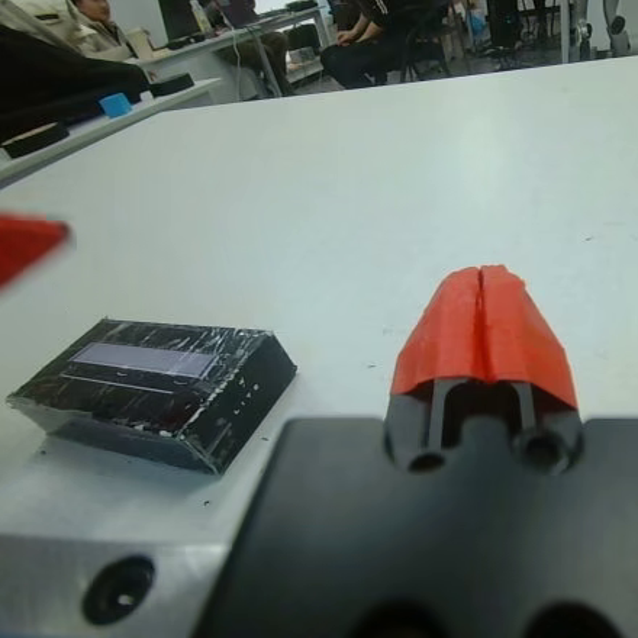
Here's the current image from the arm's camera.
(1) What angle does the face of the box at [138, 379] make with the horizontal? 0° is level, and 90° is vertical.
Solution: 1 degree.
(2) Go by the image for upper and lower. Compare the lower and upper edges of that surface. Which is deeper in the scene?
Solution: Upper.
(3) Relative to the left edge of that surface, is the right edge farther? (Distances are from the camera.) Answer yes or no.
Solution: No.
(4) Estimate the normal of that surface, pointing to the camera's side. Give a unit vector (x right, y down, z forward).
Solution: x=-0.39, y=-0.74, z=-0.55
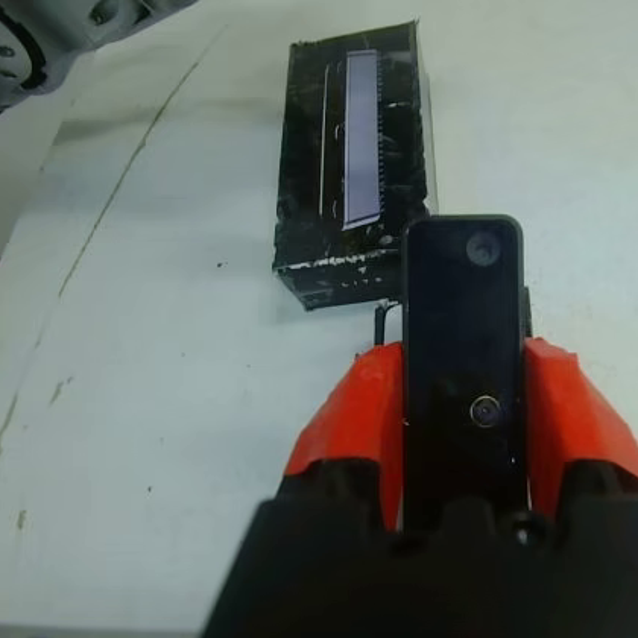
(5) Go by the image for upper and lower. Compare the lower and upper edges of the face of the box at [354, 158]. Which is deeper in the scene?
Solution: Upper.
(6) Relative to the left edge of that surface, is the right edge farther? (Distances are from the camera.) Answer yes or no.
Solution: No.
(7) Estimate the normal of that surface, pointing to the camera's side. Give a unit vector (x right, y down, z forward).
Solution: x=-0.37, y=-0.46, z=-0.81
